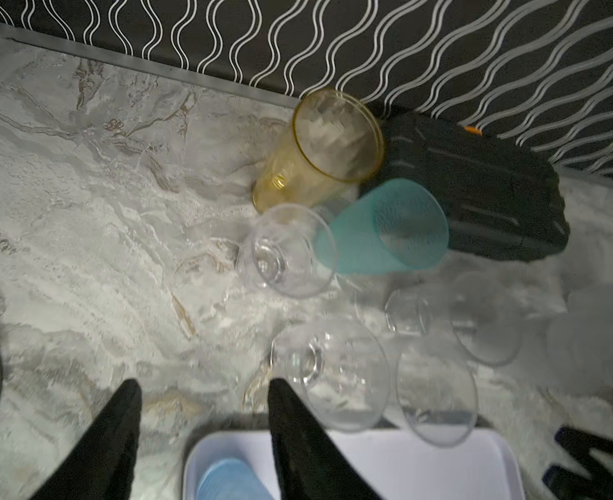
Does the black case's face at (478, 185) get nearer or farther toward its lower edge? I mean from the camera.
Nearer
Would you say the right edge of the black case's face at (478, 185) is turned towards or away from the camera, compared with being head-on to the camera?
Away
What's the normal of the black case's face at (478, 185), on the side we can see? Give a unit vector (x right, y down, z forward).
[0.46, -0.20, -0.86]
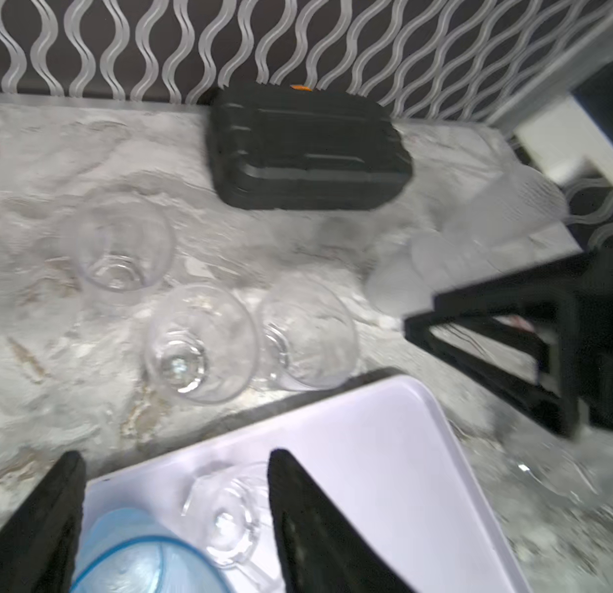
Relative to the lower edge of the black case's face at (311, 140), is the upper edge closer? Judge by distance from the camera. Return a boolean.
False
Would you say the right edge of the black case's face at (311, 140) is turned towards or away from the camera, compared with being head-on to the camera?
Away
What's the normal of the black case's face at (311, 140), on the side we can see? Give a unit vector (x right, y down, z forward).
[0.52, -0.35, -0.78]
